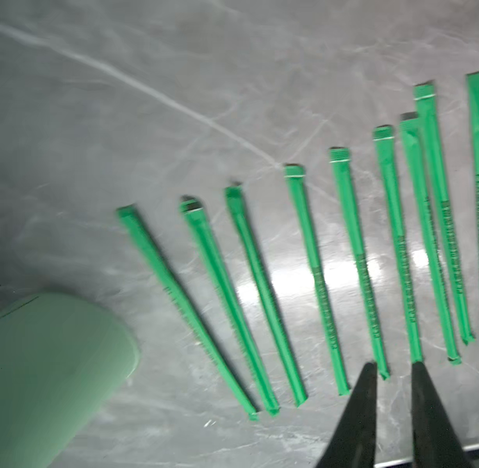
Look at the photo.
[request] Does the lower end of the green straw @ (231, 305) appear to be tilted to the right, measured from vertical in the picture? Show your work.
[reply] Ends: lower (276, 413); upper (187, 197)
Result: Yes
